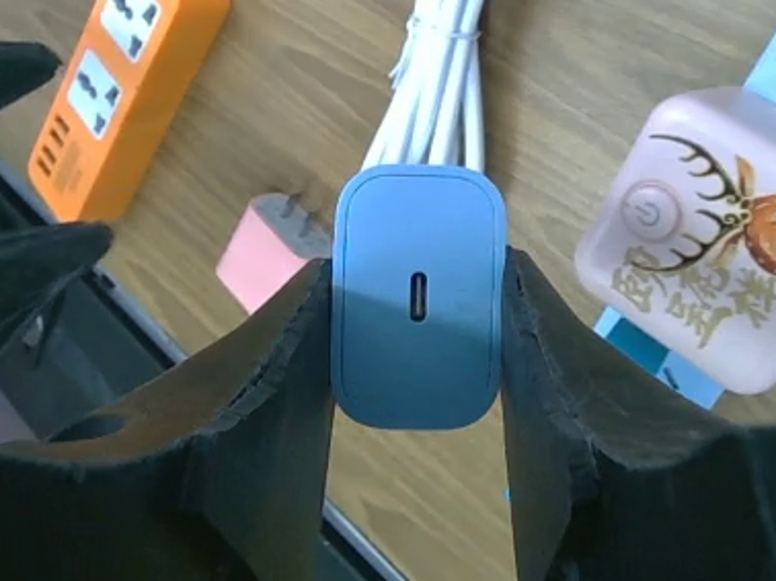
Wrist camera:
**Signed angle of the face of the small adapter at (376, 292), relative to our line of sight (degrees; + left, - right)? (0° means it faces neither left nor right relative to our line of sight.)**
3

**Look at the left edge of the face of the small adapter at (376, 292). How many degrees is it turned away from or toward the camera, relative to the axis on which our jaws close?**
3° toward the camera.

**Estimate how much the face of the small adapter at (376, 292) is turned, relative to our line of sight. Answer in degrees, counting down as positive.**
6

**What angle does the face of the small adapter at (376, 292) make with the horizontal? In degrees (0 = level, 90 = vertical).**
37°.

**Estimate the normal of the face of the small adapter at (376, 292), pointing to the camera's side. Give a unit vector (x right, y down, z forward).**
x=-0.03, y=0.10, z=-0.99

